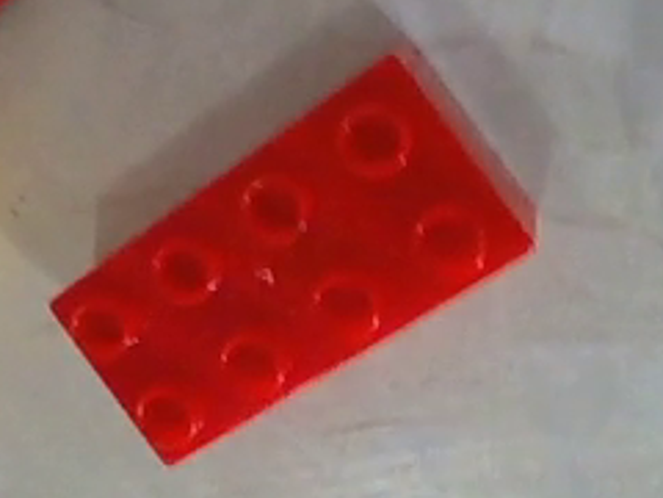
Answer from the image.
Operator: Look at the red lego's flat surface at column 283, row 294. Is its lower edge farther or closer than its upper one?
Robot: Farther.
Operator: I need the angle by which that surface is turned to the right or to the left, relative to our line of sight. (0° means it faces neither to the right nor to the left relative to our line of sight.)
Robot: 13 degrees left.
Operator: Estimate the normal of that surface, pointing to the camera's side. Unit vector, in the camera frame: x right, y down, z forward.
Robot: x=-0.17, y=0.25, z=-0.95
